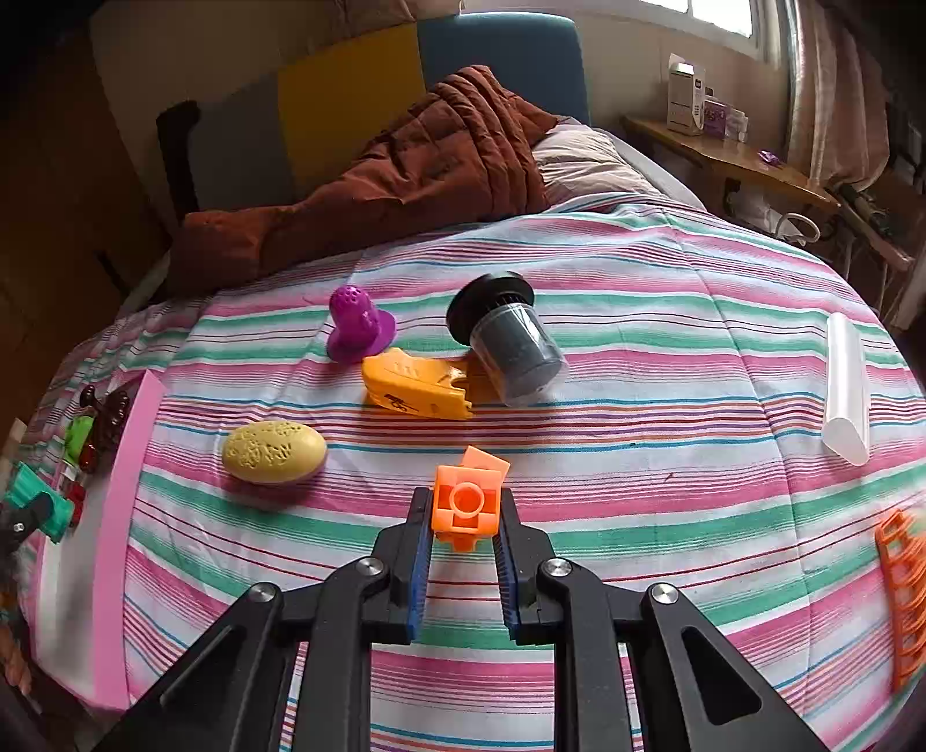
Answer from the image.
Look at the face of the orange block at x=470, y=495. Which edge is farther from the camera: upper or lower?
upper
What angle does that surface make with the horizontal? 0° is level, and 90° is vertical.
6°
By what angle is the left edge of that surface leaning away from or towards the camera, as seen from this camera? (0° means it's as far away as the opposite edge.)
away by 4°
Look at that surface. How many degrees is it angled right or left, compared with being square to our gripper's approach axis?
left by 8°
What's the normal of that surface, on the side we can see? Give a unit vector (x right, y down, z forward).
(-0.09, -0.57, -0.82)
